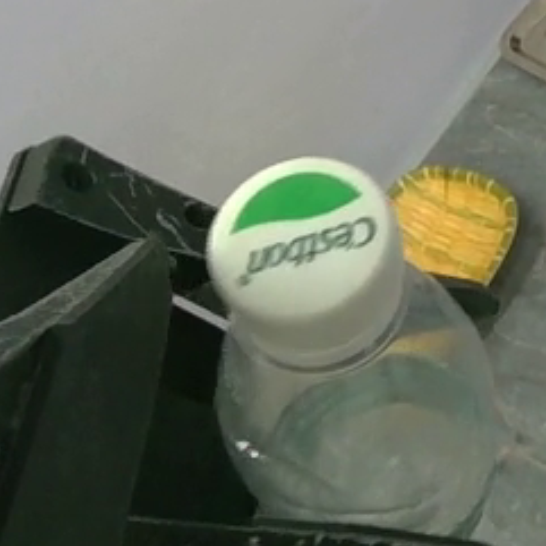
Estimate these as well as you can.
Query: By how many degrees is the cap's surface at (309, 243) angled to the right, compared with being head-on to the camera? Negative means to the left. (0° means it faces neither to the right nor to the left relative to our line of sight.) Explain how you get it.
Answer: Normal (right, down, forward): [-0.22, -0.36, -0.91]
Result: -12
